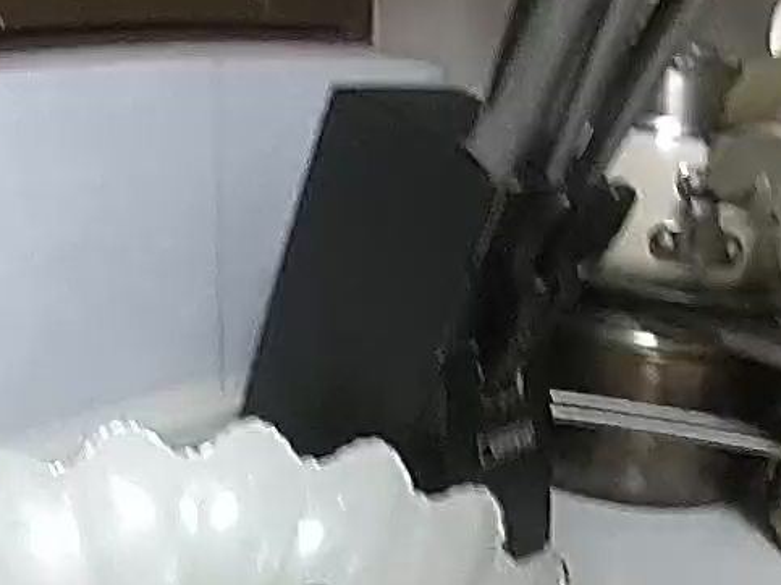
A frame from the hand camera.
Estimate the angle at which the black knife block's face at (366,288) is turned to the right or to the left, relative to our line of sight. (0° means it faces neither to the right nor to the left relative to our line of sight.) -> 45° left
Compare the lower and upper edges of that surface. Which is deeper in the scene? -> lower
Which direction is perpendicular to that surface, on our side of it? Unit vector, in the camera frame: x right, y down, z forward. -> [-0.69, 0.11, -0.71]
